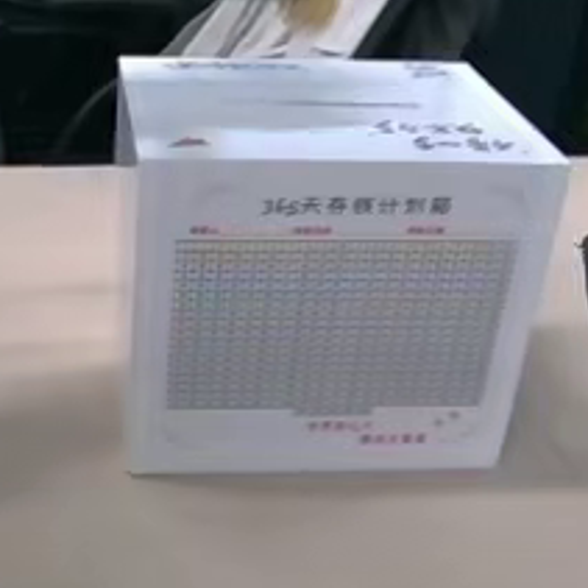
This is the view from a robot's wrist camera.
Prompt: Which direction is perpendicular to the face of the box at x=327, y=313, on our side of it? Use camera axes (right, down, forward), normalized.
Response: [0.07, 0.42, -0.91]

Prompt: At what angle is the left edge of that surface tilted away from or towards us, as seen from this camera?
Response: 6 degrees towards

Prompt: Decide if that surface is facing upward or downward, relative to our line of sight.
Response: down

